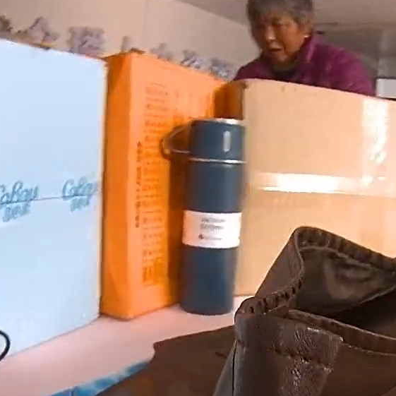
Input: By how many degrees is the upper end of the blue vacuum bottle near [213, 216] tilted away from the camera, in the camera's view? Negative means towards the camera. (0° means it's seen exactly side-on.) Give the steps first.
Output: Ends: upper [219, 118]; lower [208, 314]
Axis, lower to upper (right, down, forward): [0.05, -0.99, -0.09]
Result: -7
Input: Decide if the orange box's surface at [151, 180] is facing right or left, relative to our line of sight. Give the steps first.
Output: Normal (right, down, forward): [0.84, 0.05, -0.54]
Result: Right
